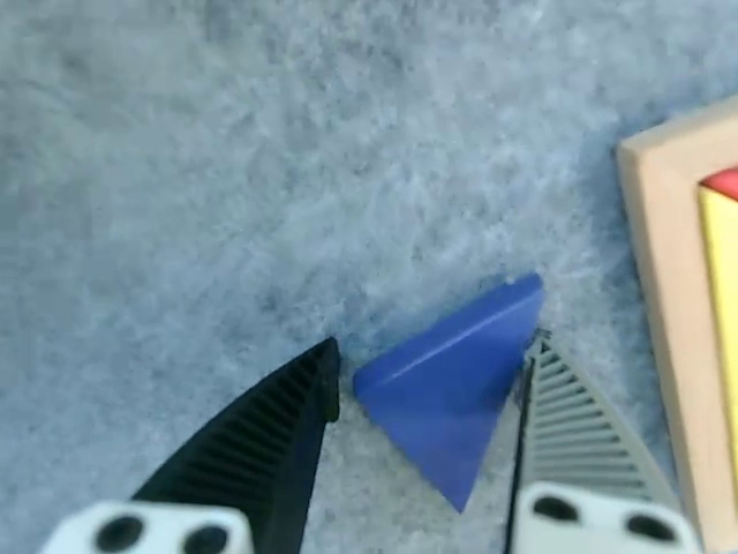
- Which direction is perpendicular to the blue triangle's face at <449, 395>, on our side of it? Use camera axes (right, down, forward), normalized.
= [0.04, 0.45, -0.89]
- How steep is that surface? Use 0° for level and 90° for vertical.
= 3°
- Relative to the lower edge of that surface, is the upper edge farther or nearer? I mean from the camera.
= Nearer
